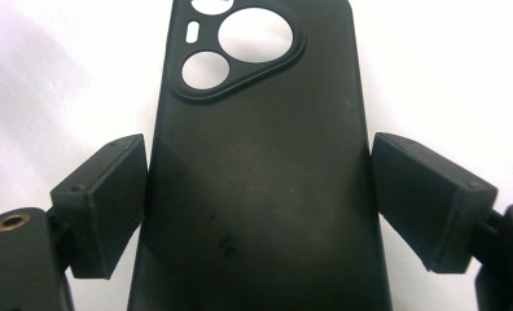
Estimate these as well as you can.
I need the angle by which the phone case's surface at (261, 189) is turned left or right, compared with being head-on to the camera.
3° right.

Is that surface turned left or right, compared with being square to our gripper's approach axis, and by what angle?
3° left.

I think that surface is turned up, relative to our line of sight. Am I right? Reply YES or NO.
YES

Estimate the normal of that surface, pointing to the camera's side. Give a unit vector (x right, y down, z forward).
[0.03, -0.27, -0.96]

